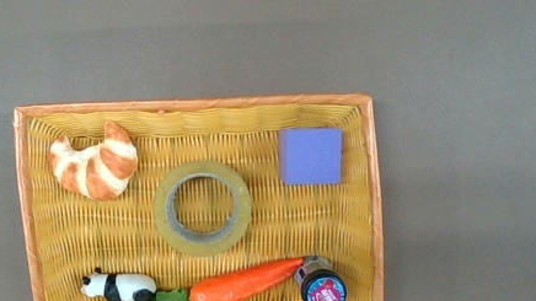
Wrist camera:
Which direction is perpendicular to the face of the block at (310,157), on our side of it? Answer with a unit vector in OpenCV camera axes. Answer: x=0.07, y=0.02, z=-1.00
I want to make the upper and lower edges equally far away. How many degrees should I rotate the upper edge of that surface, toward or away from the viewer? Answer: turn it 2° away from the viewer
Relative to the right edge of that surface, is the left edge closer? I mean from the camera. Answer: yes
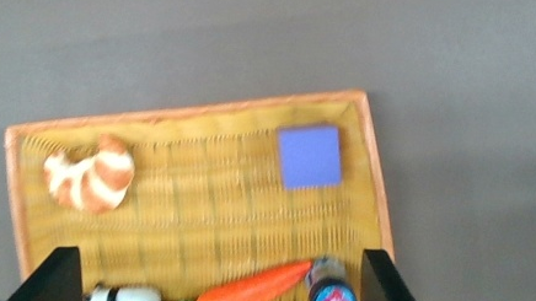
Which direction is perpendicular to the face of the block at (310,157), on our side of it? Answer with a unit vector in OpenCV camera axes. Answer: x=0.02, y=0.10, z=-0.99
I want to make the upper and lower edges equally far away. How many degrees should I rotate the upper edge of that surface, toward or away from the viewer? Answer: turn it 7° away from the viewer
